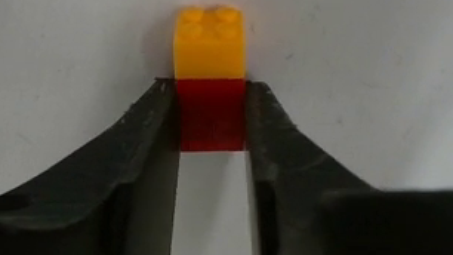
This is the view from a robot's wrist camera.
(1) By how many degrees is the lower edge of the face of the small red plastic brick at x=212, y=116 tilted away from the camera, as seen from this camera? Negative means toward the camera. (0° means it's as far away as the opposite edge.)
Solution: 33
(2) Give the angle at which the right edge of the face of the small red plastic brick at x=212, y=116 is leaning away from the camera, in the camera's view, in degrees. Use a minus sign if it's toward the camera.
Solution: 2
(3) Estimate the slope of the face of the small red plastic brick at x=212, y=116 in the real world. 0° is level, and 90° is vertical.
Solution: 2°.
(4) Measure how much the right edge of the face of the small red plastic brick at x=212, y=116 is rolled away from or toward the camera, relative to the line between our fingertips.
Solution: 3° away.
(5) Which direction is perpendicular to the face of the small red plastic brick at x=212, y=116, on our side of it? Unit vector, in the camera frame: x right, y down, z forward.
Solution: (0.05, 0.55, -0.83)
